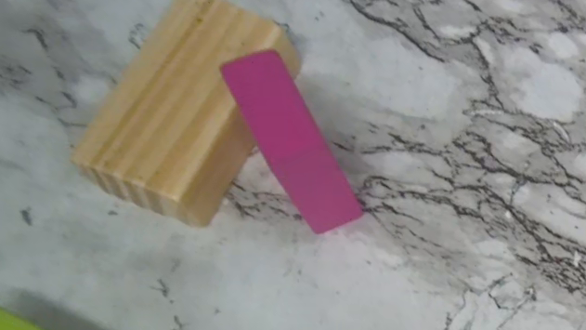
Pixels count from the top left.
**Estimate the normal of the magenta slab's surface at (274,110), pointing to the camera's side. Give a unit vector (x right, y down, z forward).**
[-0.34, -0.56, -0.76]

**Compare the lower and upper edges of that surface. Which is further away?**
the upper edge

